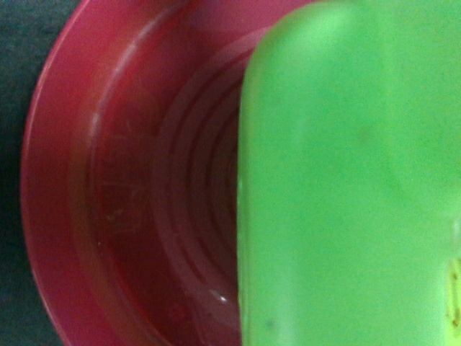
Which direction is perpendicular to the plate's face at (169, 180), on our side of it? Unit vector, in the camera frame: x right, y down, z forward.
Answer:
x=0.05, y=0.01, z=-1.00
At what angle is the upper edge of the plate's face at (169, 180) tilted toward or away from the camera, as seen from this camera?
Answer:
toward the camera by 2 degrees
